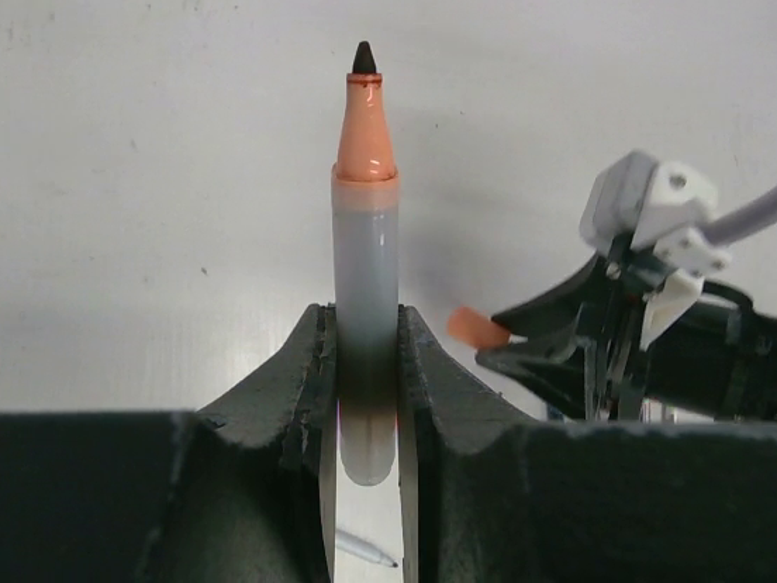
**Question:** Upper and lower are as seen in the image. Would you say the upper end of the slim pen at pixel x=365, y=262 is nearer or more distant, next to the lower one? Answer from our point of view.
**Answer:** Nearer.

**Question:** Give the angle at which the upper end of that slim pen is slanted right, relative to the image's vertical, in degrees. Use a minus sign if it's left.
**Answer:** 0

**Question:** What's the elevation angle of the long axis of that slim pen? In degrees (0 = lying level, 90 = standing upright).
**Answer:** 24°.

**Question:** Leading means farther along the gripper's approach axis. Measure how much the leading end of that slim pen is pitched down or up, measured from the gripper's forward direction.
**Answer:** Up by 56°.

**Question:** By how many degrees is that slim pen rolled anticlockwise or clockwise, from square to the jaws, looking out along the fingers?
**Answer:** 0°.

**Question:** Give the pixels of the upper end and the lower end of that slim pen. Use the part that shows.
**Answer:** x=363, y=42 and x=366, y=485

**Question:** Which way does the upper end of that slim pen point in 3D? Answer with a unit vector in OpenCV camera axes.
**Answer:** x=0.01, y=-0.94, z=-0.35

